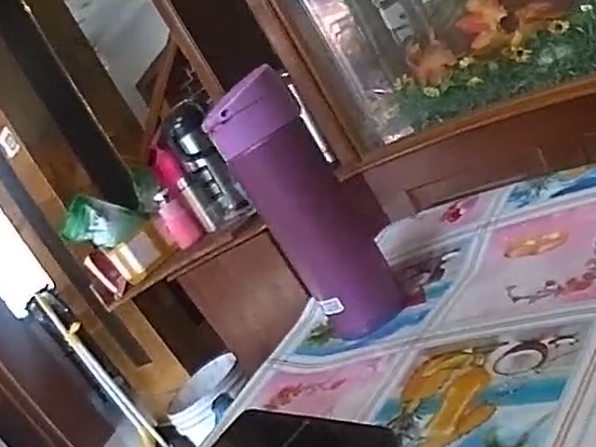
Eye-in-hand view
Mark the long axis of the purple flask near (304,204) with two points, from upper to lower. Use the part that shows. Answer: (233,81) and (378,328)
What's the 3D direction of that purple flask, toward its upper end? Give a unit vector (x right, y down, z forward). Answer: [-0.51, -0.84, -0.15]
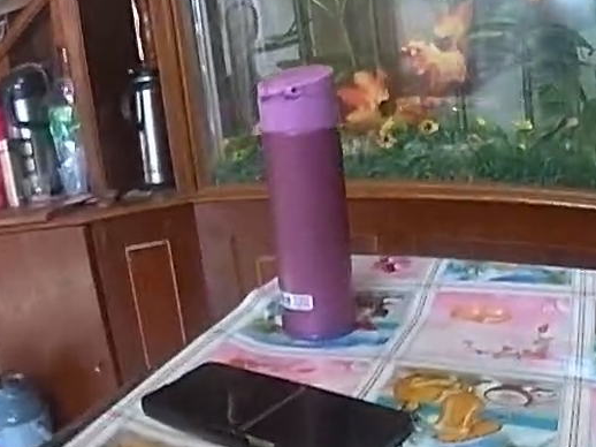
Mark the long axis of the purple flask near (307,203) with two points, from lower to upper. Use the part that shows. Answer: (323,340) and (289,68)
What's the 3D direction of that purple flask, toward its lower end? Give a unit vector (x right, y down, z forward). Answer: [0.11, 0.97, 0.20]
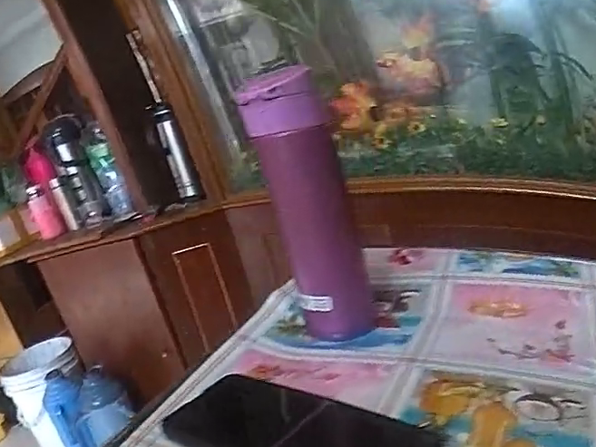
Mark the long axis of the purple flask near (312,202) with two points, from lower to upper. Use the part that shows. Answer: (343,339) and (269,70)
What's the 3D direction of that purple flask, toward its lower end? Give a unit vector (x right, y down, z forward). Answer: [0.21, 0.96, 0.21]
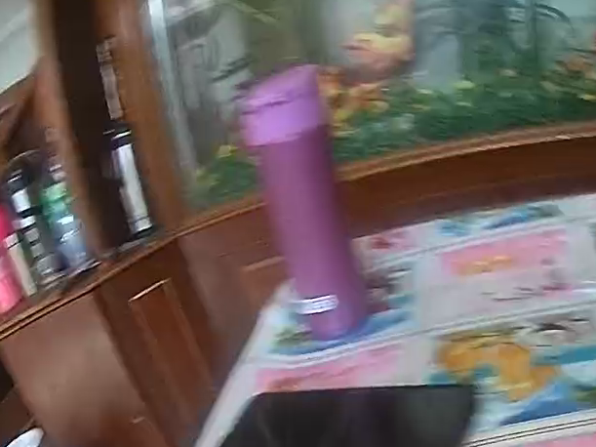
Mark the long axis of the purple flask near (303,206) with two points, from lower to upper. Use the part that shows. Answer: (341,337) and (273,74)
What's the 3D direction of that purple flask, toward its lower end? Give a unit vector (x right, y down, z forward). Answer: [0.30, 0.93, 0.21]
